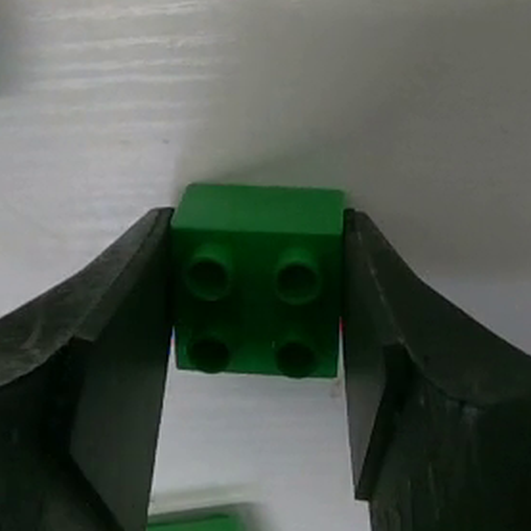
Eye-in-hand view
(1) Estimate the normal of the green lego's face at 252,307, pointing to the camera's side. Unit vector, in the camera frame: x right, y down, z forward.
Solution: (-0.08, 0.44, -0.89)
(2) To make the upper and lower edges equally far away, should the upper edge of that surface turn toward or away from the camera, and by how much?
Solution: turn it 29 deg away from the camera
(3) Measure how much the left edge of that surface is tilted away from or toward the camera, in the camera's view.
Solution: 7 deg away from the camera
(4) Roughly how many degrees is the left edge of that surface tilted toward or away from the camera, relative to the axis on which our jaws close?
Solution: 3 deg away from the camera
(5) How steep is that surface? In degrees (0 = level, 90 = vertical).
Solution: 4 deg
